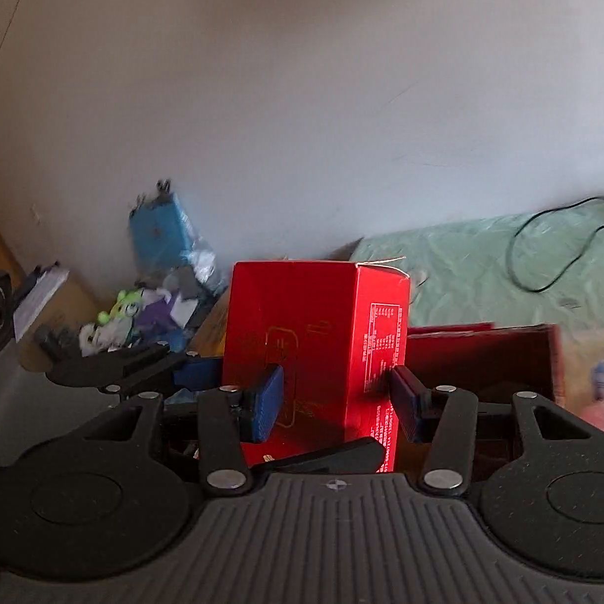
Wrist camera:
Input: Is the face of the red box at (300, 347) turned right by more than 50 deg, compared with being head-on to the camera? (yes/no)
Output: No.
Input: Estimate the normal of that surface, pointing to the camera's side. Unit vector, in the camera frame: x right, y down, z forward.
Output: (-0.62, -0.08, -0.78)
